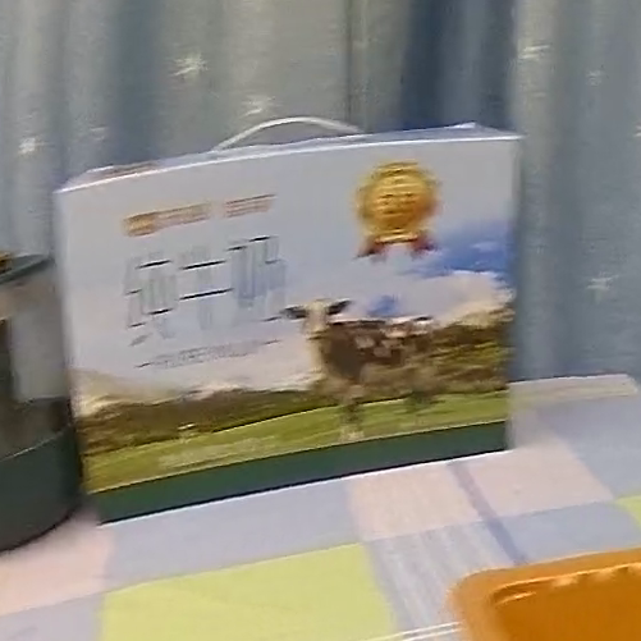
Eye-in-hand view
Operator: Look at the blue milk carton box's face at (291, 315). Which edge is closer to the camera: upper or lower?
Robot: the upper edge
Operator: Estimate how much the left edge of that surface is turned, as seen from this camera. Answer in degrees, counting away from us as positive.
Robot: -3
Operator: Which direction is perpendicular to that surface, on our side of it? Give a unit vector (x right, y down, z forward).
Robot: x=0.08, y=0.18, z=-0.98
